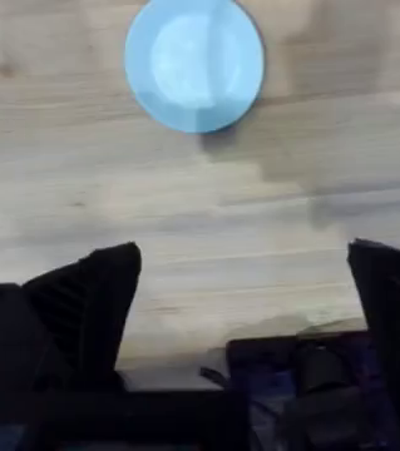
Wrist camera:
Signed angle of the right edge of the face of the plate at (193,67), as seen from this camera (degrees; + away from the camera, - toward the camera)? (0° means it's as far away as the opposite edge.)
-8

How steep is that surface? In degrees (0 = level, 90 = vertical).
1 deg

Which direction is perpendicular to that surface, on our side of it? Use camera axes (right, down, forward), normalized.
x=-0.12, y=0.39, z=-0.91

